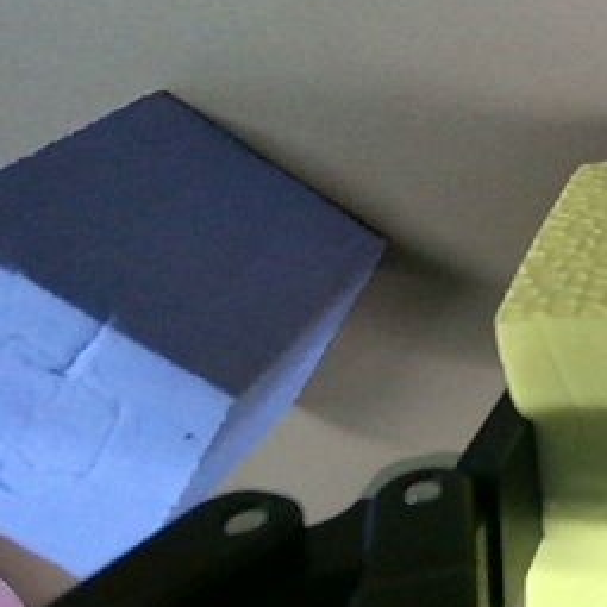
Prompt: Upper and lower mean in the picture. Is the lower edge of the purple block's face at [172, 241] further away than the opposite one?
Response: no

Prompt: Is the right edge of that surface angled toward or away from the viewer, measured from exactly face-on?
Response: away

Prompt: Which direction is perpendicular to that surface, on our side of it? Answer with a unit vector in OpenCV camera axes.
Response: (0.34, -0.64, -0.69)

